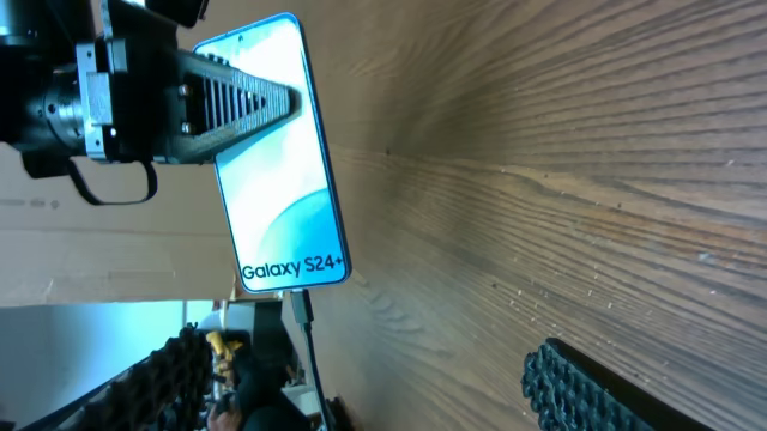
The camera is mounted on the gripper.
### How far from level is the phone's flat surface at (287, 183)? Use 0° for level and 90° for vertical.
49 degrees

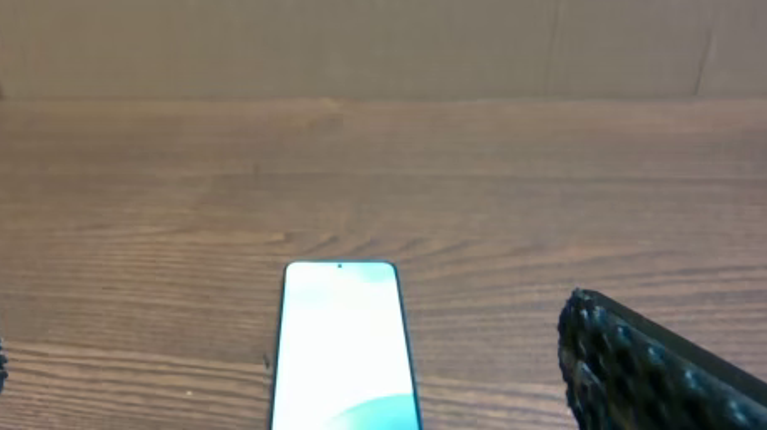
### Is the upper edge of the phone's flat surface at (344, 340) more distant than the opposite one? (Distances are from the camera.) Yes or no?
Yes

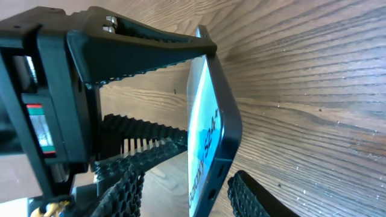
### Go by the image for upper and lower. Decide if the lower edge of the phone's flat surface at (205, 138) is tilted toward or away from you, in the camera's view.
Toward me

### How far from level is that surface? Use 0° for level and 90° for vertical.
34 degrees

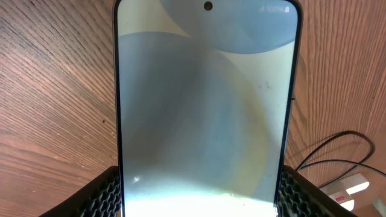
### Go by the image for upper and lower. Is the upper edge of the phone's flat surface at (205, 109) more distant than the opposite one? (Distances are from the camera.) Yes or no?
No

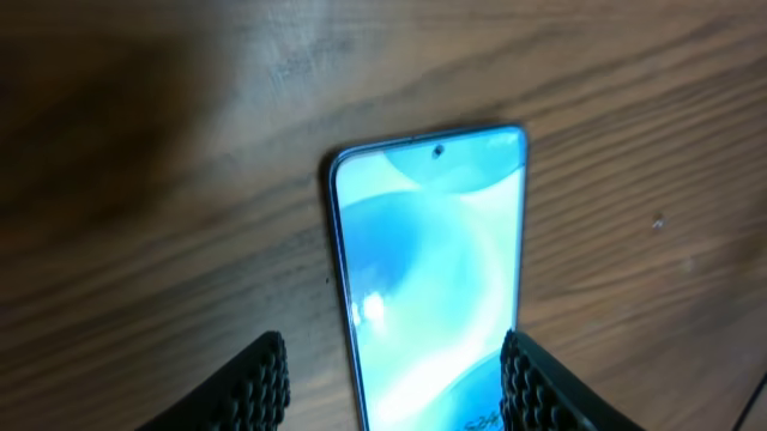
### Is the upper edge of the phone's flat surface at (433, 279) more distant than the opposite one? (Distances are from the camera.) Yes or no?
No

